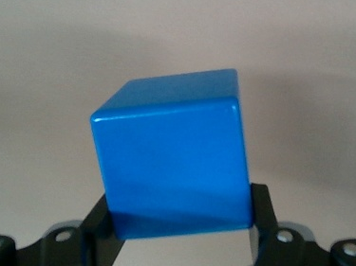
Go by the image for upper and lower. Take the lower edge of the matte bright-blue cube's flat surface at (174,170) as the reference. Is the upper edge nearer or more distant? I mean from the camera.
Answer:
Nearer.
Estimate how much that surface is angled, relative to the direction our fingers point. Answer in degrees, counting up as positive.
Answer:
-5
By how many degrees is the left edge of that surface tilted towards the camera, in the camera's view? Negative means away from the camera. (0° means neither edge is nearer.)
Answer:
-7
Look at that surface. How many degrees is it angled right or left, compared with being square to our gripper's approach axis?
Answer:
Left by 1°.
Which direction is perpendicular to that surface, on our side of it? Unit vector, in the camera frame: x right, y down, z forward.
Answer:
x=-0.11, y=0.36, z=-0.93
